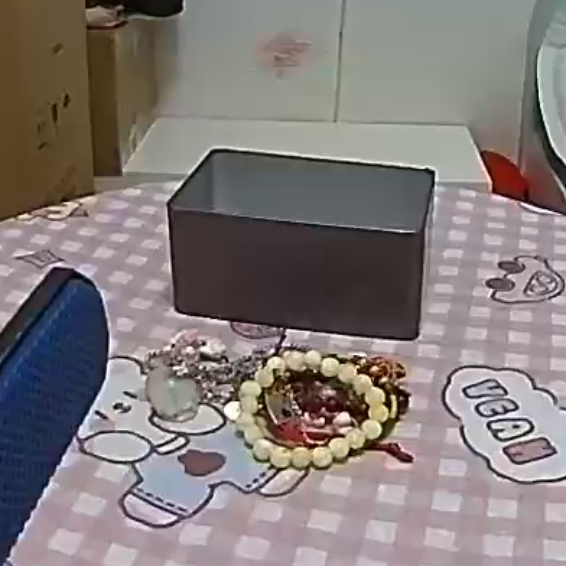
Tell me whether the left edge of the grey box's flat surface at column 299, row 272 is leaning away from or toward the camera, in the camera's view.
Away.
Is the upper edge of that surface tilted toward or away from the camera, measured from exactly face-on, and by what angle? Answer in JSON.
{"direction": "toward", "degrees": 27}
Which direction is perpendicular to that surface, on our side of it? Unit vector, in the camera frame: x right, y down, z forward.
x=-0.21, y=0.45, z=-0.86
